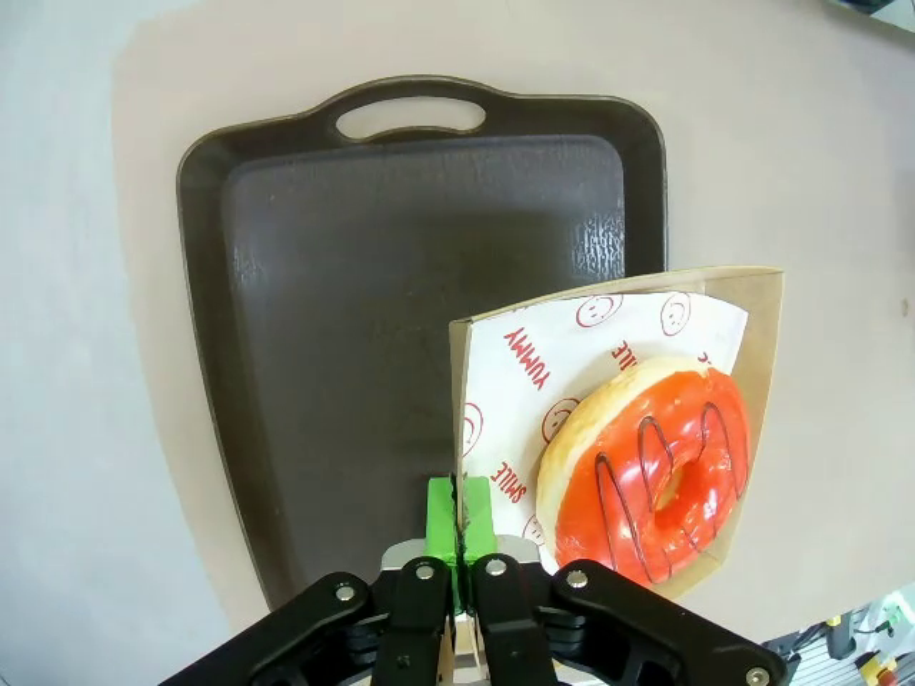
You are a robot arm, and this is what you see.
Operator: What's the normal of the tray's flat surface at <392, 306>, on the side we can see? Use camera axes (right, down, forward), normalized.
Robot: (-0.01, 0.27, -0.96)
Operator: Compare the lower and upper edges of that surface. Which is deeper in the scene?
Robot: lower
